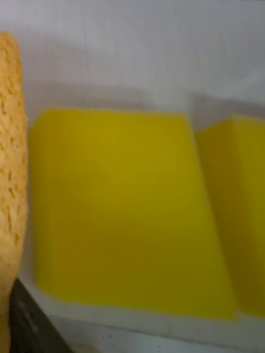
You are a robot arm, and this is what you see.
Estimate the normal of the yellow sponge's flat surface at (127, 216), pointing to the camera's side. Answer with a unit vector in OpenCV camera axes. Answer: x=0.52, y=-0.21, z=-0.83
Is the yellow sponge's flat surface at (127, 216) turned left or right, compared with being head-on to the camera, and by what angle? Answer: 31 degrees right.
